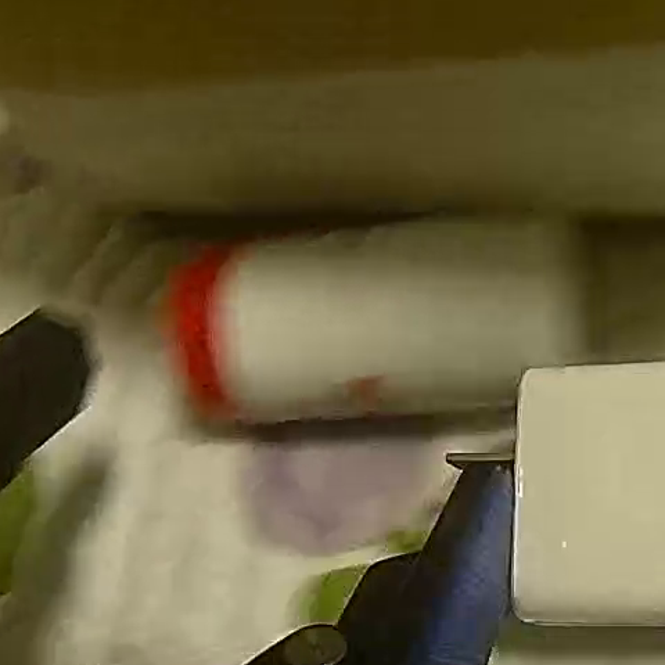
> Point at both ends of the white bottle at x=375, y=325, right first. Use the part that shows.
x=582, y=299 and x=170, y=350
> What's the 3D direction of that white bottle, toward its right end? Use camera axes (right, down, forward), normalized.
(0.92, -0.12, -0.37)
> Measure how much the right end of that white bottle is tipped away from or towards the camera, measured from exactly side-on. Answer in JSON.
{"direction": "towards", "degrees": 20}
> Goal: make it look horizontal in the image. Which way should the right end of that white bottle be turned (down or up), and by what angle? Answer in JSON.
{"turn": "down", "degrees": 7}
